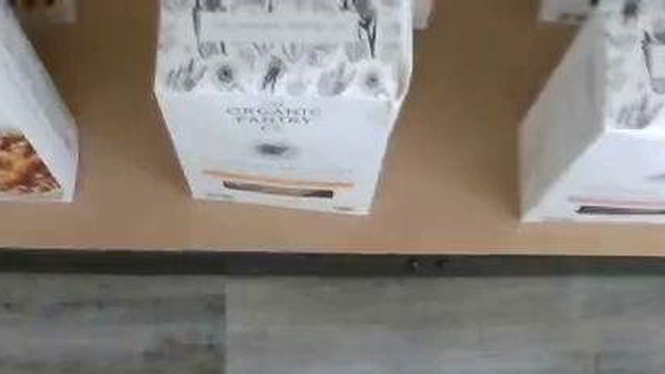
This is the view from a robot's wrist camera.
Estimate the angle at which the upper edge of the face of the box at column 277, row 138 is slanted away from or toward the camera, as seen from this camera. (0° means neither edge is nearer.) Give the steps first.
Normal (right, down, forward): (-0.07, 0.94, -0.32)
Result: toward the camera by 68 degrees
